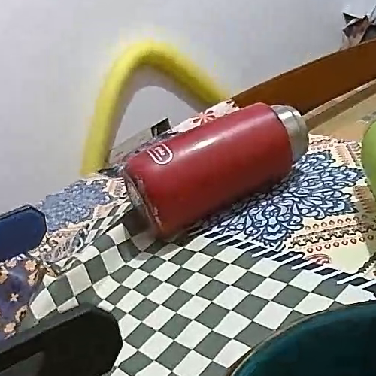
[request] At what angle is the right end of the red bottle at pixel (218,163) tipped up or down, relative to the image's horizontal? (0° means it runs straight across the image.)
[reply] 24° up
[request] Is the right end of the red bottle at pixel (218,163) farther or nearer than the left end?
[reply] Farther
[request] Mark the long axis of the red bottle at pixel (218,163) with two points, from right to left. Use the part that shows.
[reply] (306,127) and (133,205)
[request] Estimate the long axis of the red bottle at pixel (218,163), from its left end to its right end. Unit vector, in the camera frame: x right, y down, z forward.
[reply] x=0.88, y=-0.40, z=0.27
